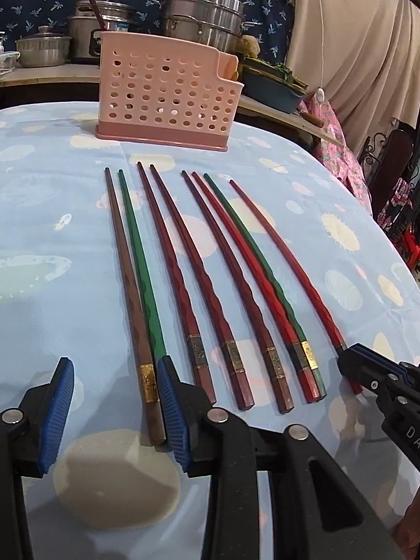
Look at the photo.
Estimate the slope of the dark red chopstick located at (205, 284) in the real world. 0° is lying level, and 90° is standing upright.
0 deg
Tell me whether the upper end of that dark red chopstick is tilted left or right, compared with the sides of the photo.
left
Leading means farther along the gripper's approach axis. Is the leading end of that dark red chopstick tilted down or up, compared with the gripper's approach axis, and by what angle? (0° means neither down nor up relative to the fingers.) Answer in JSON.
{"direction": "up", "degrees": 38}
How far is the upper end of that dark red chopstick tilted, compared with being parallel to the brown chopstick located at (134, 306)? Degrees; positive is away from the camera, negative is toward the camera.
-1
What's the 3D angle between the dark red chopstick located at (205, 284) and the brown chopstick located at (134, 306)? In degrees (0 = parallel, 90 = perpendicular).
1 deg
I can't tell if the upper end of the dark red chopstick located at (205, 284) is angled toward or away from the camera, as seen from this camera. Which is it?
away
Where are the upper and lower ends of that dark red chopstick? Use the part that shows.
(151, 165) and (247, 409)
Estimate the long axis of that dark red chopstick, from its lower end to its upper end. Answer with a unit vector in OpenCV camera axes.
x=-0.33, y=-0.77, z=0.55
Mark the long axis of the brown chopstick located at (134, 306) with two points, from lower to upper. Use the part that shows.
(159, 444) and (106, 167)
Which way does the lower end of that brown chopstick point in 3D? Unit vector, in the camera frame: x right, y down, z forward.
x=0.32, y=0.77, z=-0.55
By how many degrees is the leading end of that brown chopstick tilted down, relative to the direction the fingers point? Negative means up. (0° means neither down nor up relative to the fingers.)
-37
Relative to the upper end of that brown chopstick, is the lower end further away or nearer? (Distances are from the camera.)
nearer
